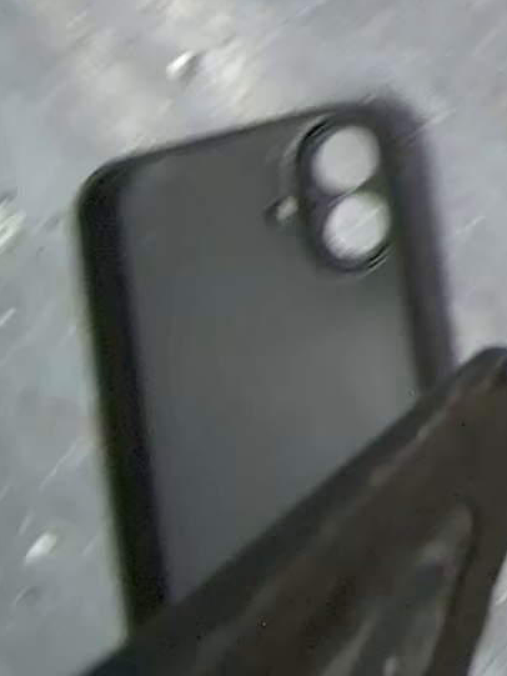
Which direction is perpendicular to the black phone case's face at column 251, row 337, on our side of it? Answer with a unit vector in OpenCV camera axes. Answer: [-0.40, 0.22, -0.89]
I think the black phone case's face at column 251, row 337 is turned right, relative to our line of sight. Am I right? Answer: No.
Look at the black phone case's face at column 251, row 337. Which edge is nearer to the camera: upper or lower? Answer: Upper.
